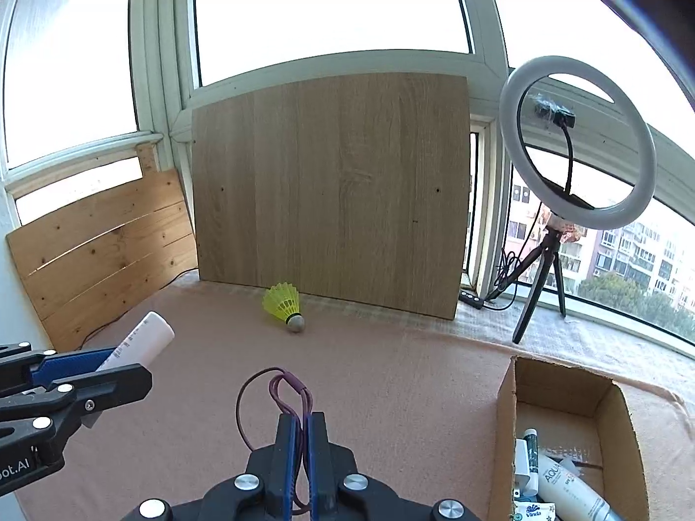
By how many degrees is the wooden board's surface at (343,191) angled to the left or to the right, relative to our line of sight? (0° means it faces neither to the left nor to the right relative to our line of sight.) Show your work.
Normal (right, down, forward): [-0.33, 0.17, -0.93]
Result: 20 degrees left.
